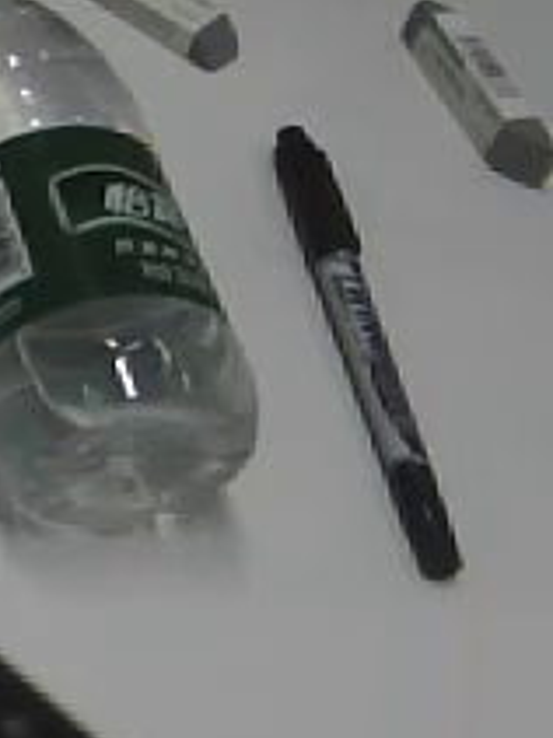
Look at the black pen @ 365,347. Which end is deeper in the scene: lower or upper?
upper
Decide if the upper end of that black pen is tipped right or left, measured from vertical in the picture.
left
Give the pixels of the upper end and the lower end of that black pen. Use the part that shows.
288,126 and 446,579
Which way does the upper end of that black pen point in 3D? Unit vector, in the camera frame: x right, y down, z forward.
x=-0.21, y=-0.80, z=0.56
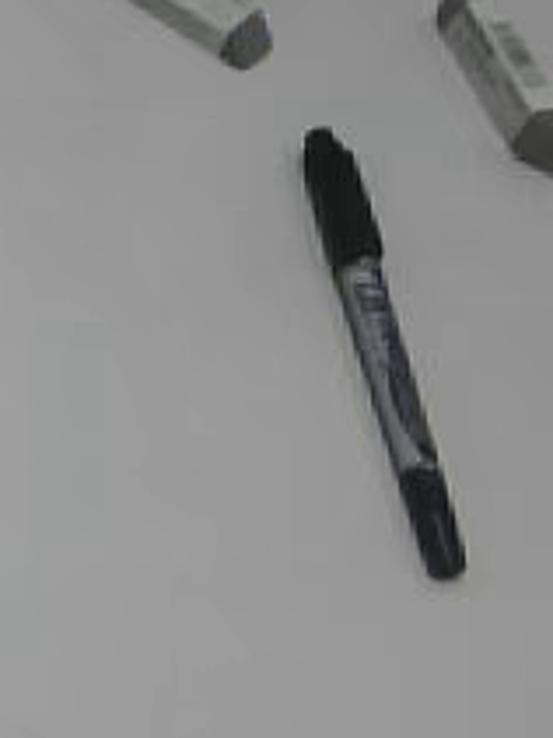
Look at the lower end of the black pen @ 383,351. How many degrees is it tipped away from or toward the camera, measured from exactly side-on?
30° toward
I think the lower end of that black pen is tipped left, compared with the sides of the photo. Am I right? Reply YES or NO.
NO
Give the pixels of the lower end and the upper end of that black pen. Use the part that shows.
451,579 and 317,129
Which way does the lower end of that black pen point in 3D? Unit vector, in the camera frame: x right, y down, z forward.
x=0.20, y=0.84, z=-0.50
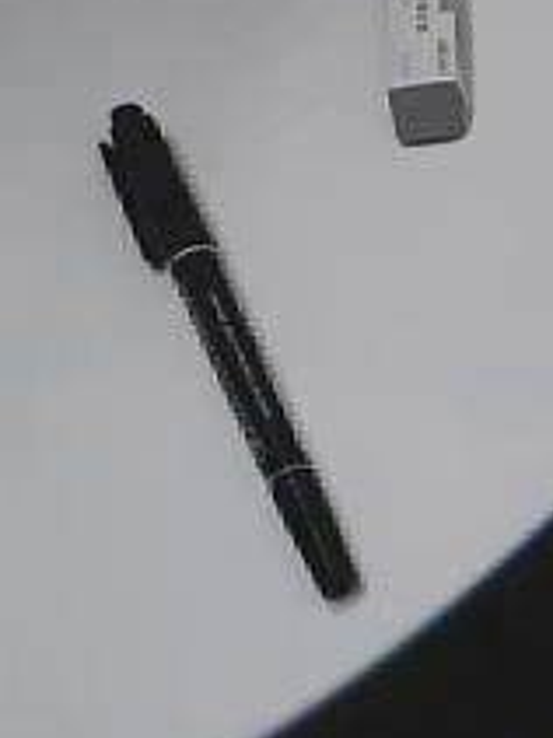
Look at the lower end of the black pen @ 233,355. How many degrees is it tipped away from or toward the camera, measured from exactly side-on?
38° toward
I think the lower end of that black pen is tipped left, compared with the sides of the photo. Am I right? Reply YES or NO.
NO
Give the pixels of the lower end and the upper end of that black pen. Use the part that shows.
348,596 and 115,108
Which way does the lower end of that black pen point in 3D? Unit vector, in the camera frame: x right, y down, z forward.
x=0.34, y=0.73, z=-0.59
